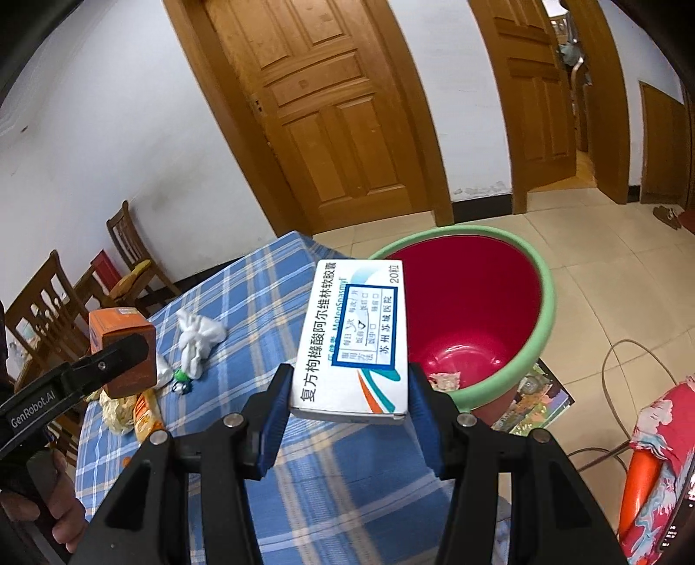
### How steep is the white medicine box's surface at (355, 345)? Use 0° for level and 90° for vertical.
19 degrees

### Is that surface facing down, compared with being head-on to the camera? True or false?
false

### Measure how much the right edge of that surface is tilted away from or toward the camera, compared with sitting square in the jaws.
toward the camera by 4 degrees

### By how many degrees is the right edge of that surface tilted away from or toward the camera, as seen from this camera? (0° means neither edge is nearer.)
toward the camera by 3 degrees

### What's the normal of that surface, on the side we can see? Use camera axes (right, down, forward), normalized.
[-0.07, -0.66, -0.75]

